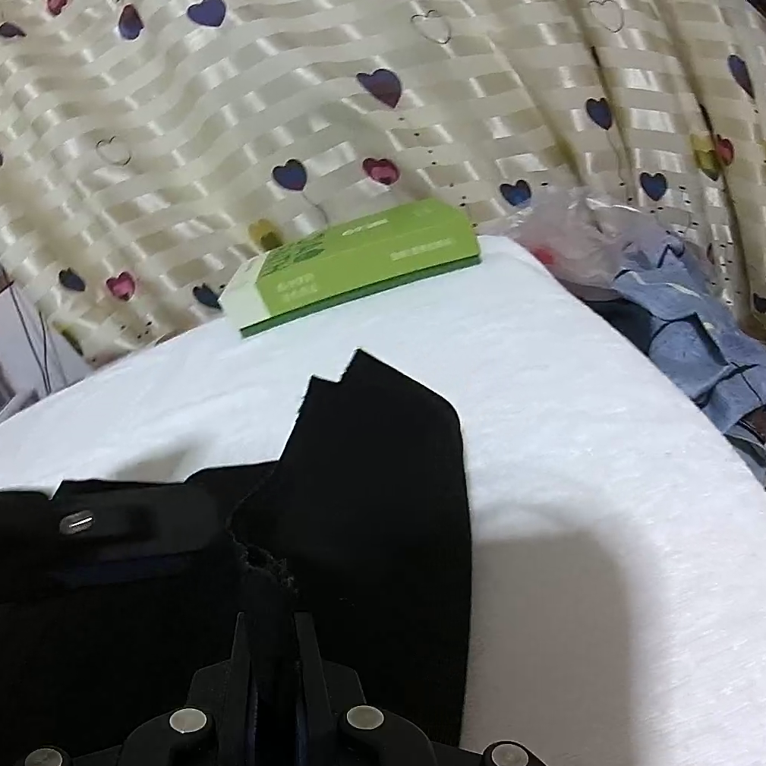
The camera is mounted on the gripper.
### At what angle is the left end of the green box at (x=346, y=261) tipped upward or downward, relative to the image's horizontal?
Down by 19 degrees.

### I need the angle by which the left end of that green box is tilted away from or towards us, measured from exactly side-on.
Towards by 1 degree.

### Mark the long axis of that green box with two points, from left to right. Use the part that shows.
(x=224, y=310) and (x=471, y=223)

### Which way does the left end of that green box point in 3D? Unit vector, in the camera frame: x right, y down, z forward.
[-0.95, 0.33, 0.00]

